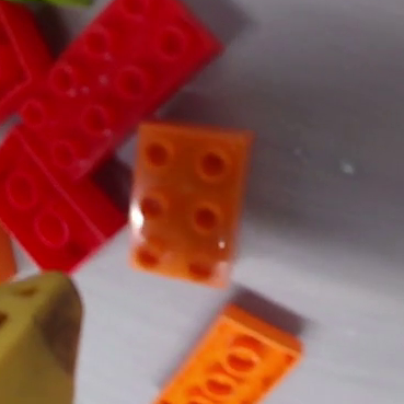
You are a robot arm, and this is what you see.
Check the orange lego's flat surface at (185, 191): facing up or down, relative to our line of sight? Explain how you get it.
Normal (right, down, forward): (-0.20, 0.26, -0.94)
Result: down
